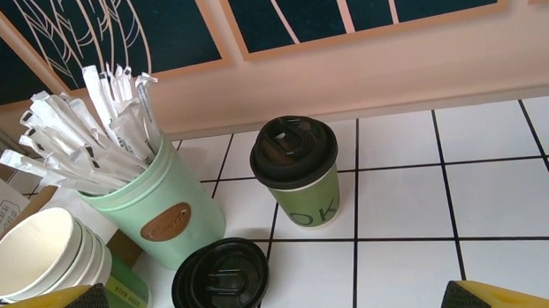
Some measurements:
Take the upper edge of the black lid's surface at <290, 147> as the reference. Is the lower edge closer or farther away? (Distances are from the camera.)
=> closer
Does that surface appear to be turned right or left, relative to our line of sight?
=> left
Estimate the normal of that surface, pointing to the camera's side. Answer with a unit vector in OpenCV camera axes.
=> (-0.26, -0.64, -0.73)
